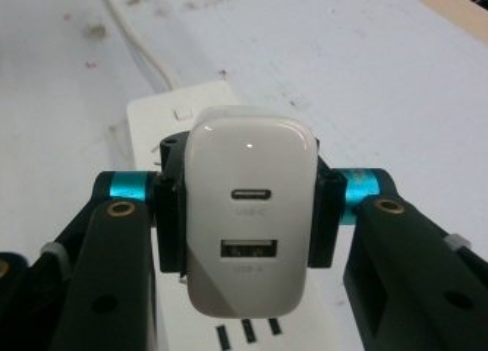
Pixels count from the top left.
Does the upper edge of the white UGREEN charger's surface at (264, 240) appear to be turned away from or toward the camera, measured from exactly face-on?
toward

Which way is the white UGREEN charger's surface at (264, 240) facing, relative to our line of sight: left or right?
right

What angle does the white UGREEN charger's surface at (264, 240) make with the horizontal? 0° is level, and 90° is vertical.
41°

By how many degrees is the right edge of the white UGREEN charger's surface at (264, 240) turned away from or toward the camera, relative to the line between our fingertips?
toward by 1°

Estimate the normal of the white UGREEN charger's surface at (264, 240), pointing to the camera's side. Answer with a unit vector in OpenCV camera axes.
[0.10, 0.19, -0.98]

